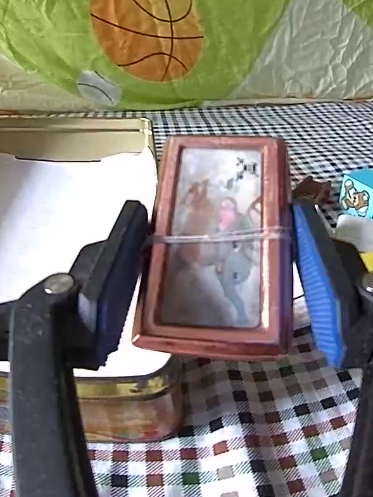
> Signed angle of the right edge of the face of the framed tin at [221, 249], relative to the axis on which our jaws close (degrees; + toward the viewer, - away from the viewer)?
1
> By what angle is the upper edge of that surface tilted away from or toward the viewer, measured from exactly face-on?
21° away
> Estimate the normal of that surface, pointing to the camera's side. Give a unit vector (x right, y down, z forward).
[-0.07, -0.36, -0.93]
